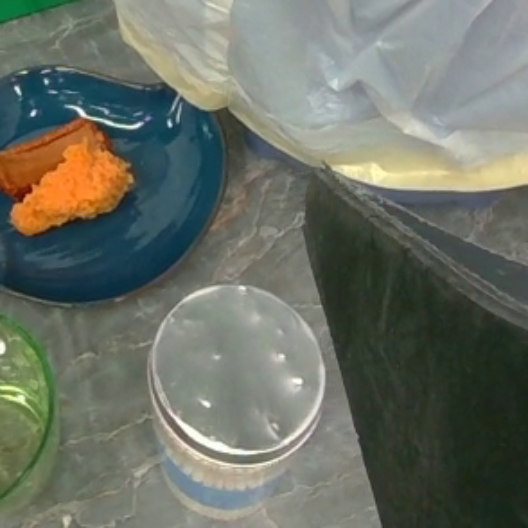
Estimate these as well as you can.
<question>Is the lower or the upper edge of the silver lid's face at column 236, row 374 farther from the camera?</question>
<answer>the upper edge</answer>
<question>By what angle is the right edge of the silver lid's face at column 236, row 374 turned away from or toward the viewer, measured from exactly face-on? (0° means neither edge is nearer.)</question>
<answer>2 degrees away from the viewer</answer>
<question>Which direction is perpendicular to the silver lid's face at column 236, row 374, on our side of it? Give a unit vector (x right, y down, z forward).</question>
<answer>x=0.06, y=-0.37, z=-0.93</answer>
